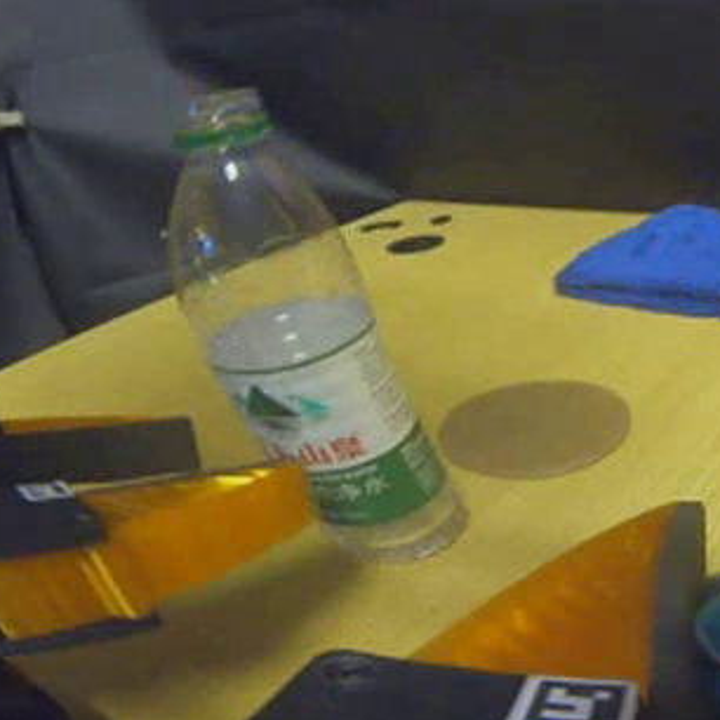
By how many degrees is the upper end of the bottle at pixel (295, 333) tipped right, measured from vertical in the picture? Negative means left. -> -26
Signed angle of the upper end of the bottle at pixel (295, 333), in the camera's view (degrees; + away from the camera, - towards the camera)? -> -20
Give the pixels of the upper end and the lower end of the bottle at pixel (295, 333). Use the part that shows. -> (205, 96) and (426, 556)
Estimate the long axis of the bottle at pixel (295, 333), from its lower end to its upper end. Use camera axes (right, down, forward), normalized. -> x=-0.37, y=-0.85, z=-0.37
